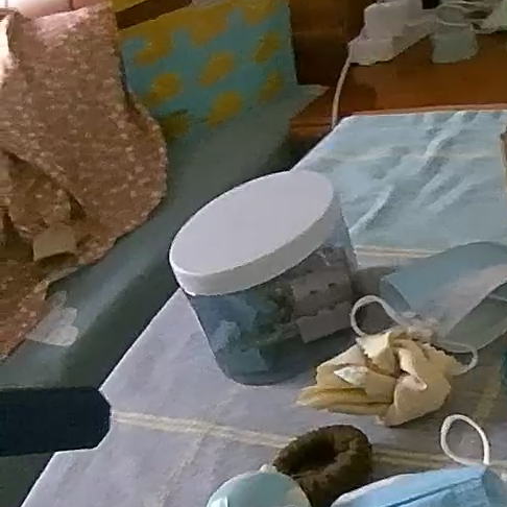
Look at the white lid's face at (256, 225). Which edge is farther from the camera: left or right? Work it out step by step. Normal (right, down, forward): (-0.36, -0.82, -0.44)
Result: Left.
